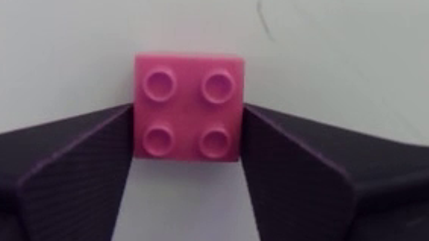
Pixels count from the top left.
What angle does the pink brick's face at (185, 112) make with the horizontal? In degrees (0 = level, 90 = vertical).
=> 2°
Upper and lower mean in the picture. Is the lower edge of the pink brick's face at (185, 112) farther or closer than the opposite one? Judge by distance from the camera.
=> Farther
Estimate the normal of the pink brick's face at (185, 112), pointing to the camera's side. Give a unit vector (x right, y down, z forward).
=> (0.08, 0.24, -0.97)
